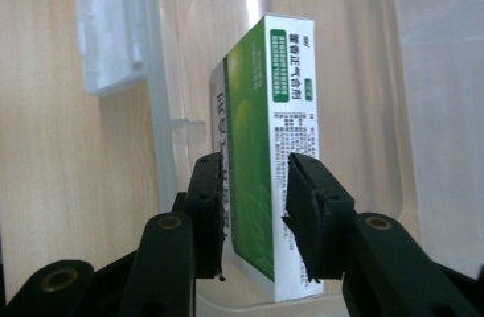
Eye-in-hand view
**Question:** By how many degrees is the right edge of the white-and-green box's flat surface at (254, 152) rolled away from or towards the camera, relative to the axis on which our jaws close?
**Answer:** 70 deg towards the camera

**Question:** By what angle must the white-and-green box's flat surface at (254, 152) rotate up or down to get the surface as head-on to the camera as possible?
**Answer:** turn it 3 deg up

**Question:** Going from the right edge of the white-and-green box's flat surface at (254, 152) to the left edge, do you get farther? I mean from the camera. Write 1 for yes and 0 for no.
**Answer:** 1

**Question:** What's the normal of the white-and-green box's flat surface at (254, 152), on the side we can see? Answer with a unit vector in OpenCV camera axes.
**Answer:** [-0.92, 0.03, -0.38]

